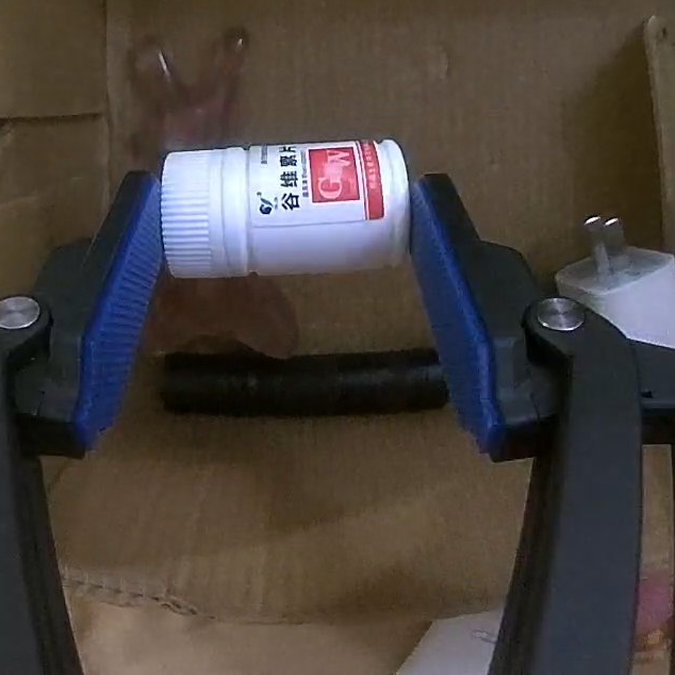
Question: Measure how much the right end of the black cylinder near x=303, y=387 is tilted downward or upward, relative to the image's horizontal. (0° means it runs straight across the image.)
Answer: Up by 2°.

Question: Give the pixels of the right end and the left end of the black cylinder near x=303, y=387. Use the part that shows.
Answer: x=448, y=377 and x=159, y=385

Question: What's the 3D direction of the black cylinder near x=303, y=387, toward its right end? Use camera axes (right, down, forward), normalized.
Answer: x=1.00, y=-0.04, z=0.03

